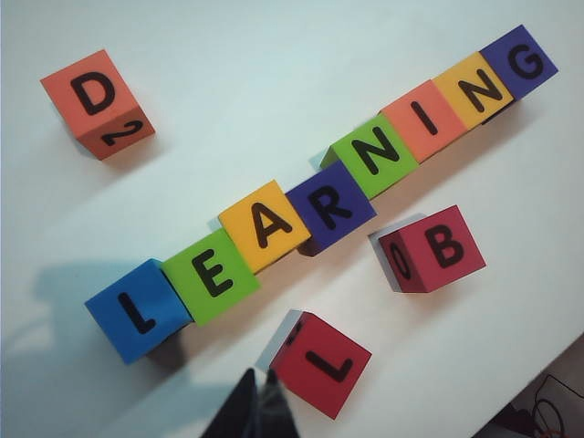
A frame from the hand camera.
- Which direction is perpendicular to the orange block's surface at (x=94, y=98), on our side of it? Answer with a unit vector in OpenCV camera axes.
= [0.09, -0.15, -0.98]
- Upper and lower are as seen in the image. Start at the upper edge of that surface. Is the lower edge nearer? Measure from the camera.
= yes
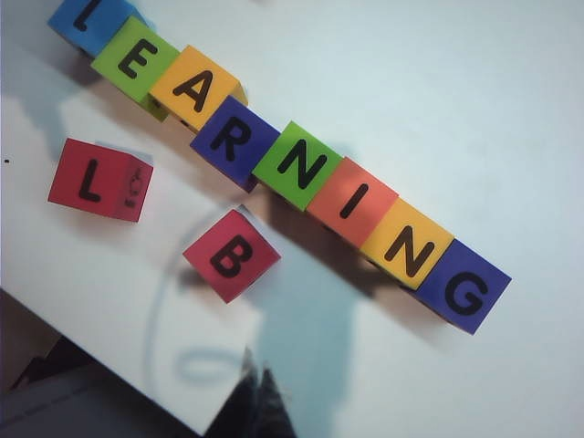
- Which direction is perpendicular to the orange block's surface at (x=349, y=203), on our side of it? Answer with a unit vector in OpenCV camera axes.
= [-0.03, -0.06, -1.00]
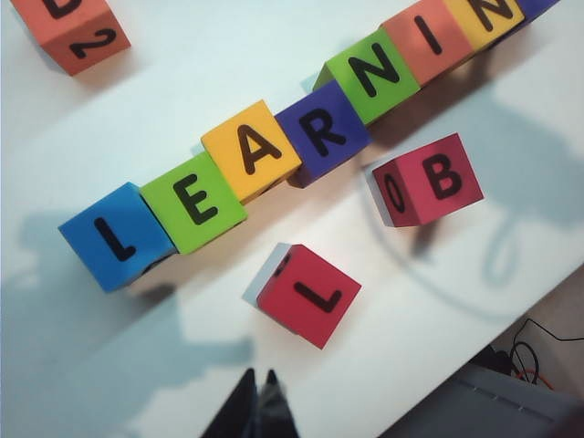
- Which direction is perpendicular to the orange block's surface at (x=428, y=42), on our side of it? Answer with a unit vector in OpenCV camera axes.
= [0.13, -0.05, -0.99]
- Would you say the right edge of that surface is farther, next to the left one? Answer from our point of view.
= yes
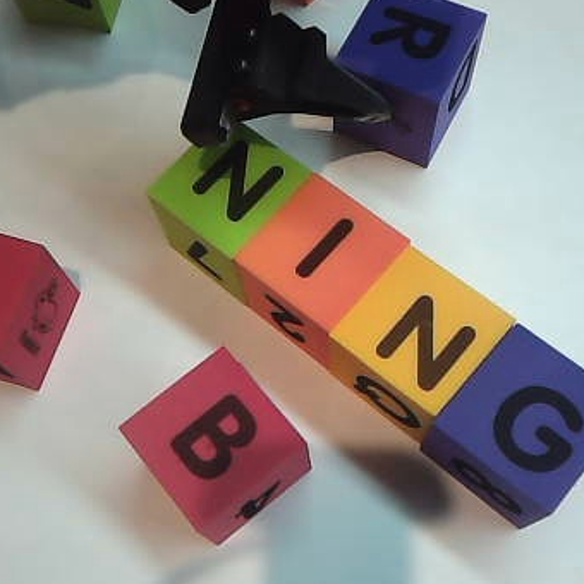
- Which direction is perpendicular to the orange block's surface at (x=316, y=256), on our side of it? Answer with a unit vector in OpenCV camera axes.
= [-0.05, -0.39, -0.92]
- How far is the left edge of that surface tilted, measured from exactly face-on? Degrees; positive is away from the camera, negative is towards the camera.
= 1
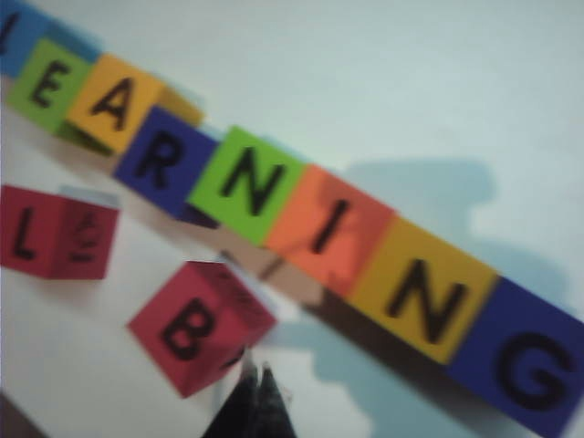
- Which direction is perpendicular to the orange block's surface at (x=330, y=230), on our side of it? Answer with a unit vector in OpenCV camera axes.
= [-0.26, -0.12, -0.96]
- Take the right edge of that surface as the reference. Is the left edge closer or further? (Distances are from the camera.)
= further
